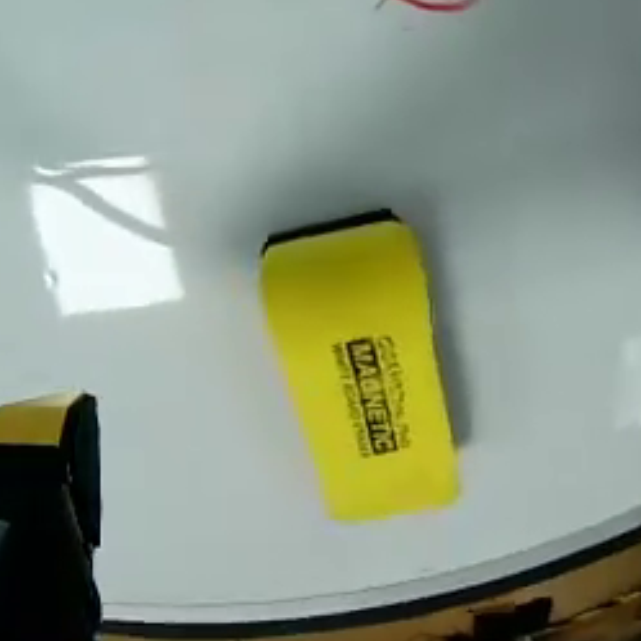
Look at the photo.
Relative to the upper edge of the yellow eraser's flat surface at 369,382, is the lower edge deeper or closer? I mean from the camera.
Deeper.
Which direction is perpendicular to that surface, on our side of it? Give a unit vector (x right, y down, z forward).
(-0.01, 0.39, -0.92)
